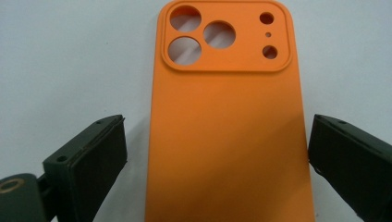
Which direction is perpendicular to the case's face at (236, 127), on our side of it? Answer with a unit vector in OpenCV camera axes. x=0.00, y=-0.19, z=-0.98
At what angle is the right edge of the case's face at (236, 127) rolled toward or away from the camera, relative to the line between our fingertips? 0°
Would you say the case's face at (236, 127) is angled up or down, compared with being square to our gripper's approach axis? up
